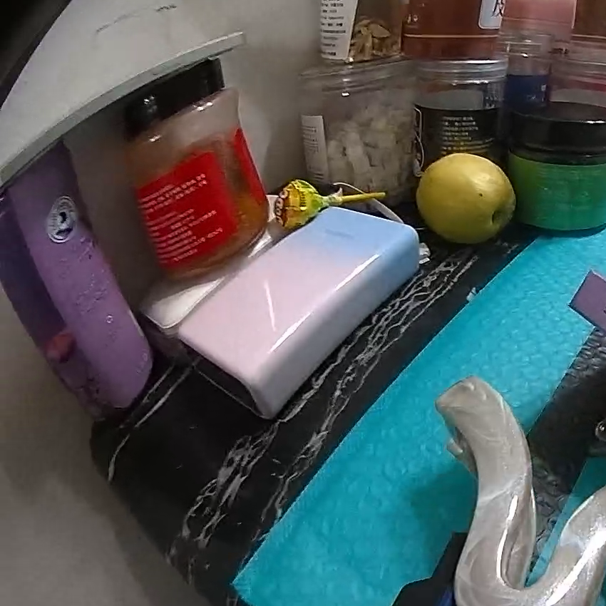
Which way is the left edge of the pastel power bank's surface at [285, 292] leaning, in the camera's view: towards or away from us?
Away.

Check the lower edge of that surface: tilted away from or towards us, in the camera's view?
Towards.

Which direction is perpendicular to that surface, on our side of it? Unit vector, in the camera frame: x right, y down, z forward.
x=-0.25, y=-0.75, z=-0.62

